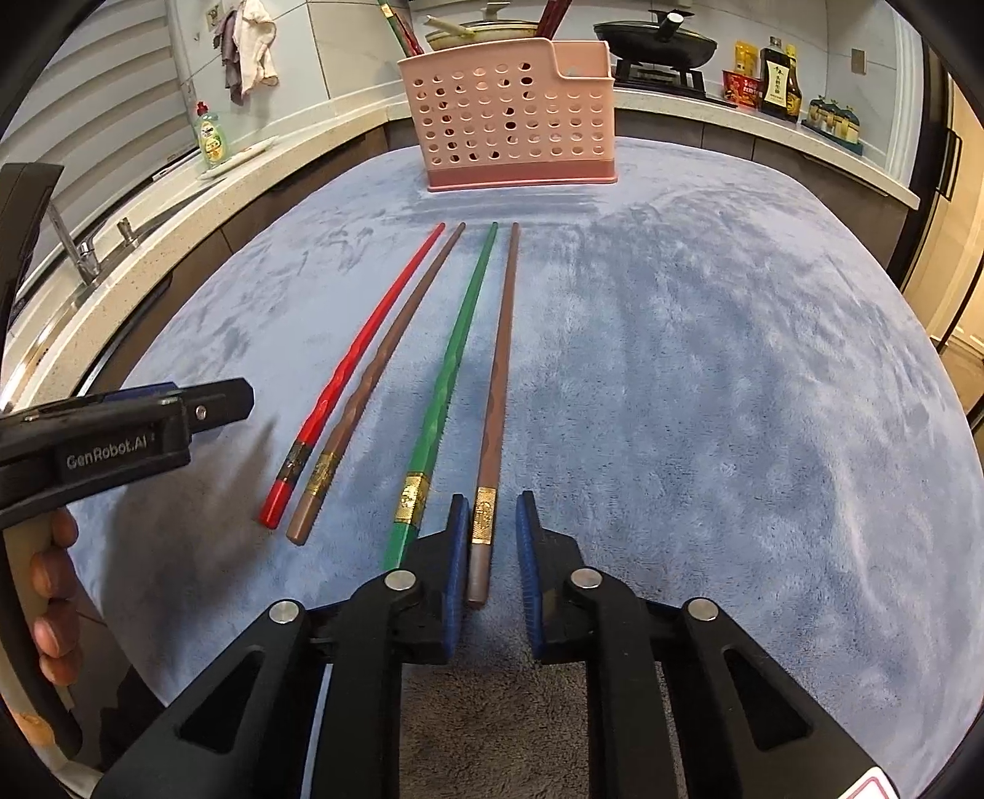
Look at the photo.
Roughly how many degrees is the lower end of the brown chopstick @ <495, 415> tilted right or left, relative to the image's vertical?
left by 6°

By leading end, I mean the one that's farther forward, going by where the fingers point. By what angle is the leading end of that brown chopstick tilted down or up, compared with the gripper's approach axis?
up by 38°

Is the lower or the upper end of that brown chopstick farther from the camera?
upper

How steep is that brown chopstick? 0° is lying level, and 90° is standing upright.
1°

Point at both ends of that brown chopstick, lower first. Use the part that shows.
<474, 608> and <515, 222>

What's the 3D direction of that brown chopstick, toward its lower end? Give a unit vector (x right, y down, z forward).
[-0.09, 0.77, -0.63]

